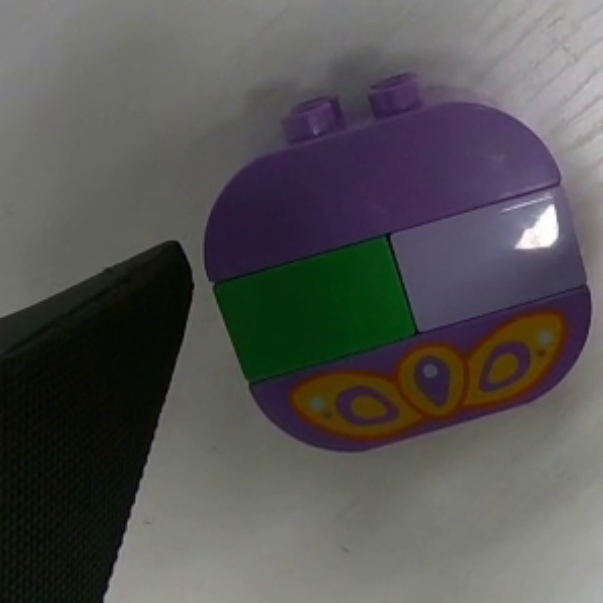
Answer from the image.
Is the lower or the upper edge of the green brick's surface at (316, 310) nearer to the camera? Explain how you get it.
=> Normal (right, down, forward): [-0.12, 0.32, -0.94]
Result: upper
